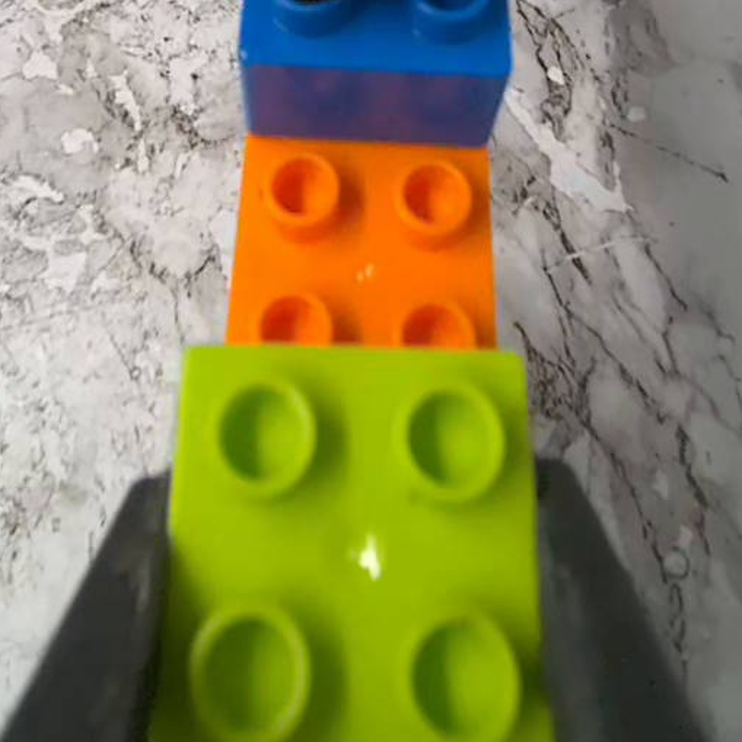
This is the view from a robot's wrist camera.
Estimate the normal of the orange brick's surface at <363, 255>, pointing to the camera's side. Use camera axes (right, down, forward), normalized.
x=-0.02, y=-0.24, z=-0.97
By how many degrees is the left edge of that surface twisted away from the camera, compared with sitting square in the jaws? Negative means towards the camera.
3
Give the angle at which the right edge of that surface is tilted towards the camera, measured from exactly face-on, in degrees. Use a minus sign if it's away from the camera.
1
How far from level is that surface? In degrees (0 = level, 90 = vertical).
4°.
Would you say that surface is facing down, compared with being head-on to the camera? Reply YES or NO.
NO
